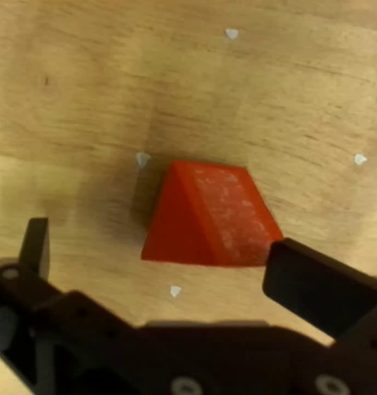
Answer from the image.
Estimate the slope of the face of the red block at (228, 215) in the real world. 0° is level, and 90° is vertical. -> 59°.
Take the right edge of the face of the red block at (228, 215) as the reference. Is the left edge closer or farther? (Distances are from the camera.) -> Closer.
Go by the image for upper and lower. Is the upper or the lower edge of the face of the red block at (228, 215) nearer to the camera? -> Lower.
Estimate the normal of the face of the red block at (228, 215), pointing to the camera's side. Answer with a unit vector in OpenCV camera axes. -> x=0.45, y=-0.57, z=-0.69
